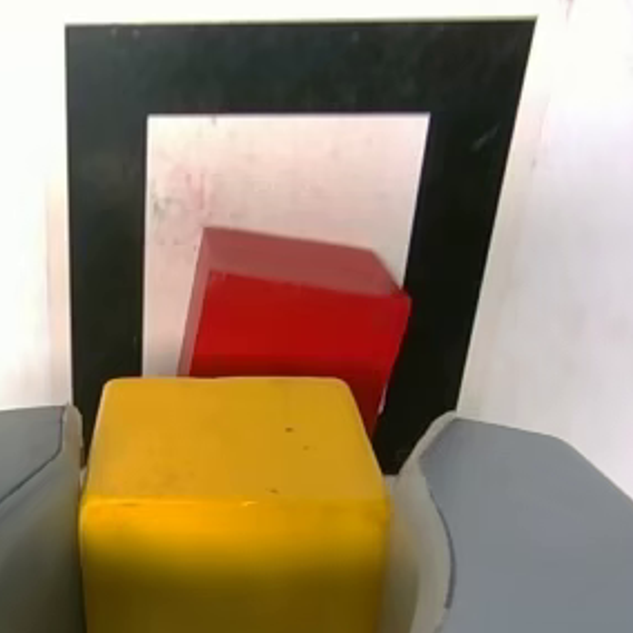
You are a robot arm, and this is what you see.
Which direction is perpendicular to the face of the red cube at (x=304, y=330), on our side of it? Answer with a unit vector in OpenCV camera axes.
x=0.17, y=0.26, z=-0.95
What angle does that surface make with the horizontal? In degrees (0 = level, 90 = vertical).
3°
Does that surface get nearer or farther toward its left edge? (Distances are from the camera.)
nearer
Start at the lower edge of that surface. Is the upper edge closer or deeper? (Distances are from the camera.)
closer
